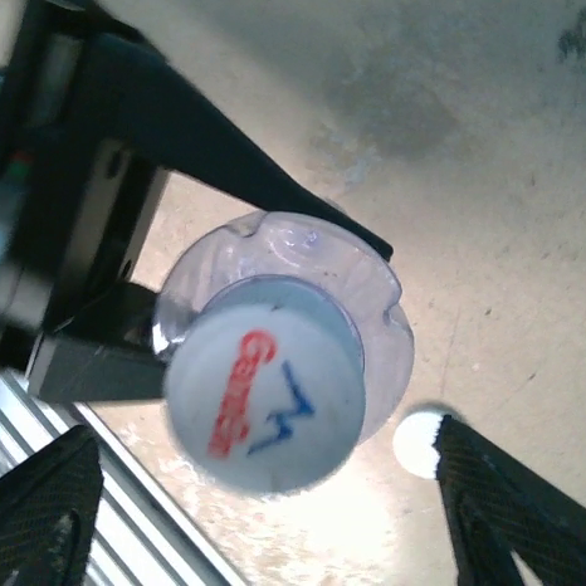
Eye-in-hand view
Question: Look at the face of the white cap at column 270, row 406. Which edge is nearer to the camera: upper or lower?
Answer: upper

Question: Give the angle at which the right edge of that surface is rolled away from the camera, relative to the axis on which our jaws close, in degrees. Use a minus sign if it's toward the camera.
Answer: -3

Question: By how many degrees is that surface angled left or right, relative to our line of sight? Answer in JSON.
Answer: {"direction": "left", "degrees": 4}

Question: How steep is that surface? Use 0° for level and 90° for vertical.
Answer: 18°

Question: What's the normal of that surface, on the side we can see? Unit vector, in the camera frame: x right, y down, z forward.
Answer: [-0.01, 0.18, -0.98]

